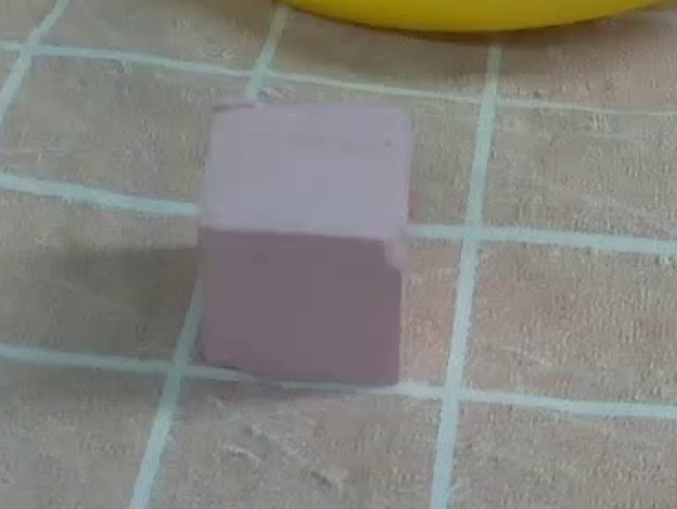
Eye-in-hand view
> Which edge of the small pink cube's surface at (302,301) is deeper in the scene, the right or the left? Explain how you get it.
Normal (right, down, forward): x=-0.14, y=0.68, z=-0.72
Result: left
